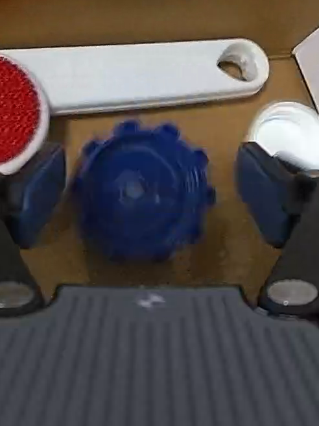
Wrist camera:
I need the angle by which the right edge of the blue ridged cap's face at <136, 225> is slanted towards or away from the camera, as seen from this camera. towards the camera by 4°
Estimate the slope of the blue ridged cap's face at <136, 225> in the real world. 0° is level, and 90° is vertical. 27°
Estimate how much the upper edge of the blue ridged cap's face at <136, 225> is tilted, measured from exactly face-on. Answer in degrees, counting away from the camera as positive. -5
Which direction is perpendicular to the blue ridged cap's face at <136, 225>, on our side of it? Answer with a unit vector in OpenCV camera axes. x=-0.01, y=0.07, z=-1.00
